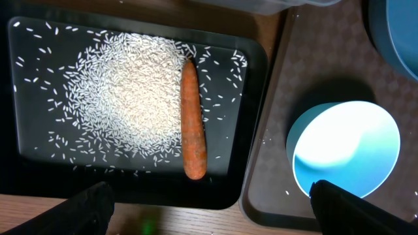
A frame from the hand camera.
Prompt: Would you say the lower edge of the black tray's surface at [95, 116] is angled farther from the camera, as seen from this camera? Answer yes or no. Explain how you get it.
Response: Normal (right, down, forward): [0.07, 0.27, -0.96]
Result: yes

